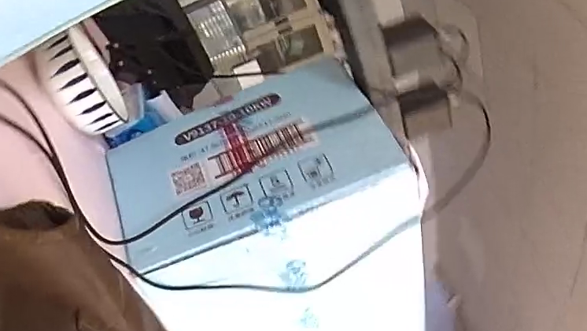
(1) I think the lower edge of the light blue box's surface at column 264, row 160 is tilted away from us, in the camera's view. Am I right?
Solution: No.
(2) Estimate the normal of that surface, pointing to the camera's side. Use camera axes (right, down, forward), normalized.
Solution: [-0.22, -0.64, -0.74]
